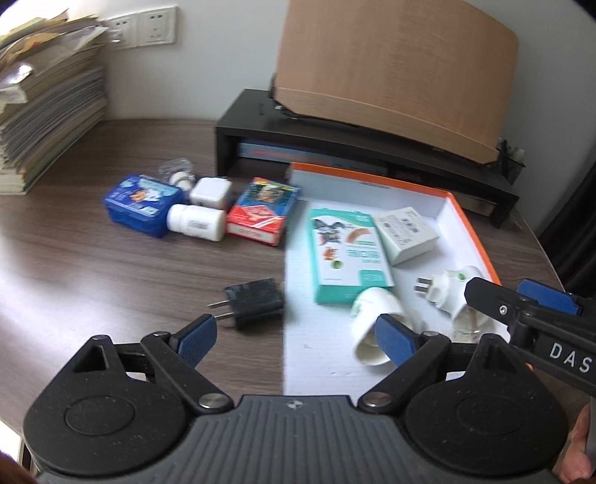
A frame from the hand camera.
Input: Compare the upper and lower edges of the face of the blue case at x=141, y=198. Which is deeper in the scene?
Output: the upper edge
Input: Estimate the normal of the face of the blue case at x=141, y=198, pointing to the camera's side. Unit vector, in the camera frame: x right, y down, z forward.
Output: [0.17, -0.67, -0.72]
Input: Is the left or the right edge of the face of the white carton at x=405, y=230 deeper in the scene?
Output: the right edge
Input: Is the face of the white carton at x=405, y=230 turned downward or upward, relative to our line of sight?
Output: upward
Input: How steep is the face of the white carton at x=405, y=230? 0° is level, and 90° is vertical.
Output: 0 deg
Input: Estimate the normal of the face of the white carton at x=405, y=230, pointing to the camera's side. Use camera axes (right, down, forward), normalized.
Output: [0.15, -0.68, -0.72]
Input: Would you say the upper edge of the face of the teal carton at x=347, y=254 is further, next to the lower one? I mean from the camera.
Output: yes
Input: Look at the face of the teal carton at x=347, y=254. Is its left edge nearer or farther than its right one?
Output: nearer
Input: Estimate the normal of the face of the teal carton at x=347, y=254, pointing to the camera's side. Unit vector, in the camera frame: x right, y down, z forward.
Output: [0.13, -0.68, -0.72]
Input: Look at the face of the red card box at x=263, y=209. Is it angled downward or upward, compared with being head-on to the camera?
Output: upward
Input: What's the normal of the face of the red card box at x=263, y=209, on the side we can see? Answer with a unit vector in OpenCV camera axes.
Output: [0.11, -0.69, -0.72]
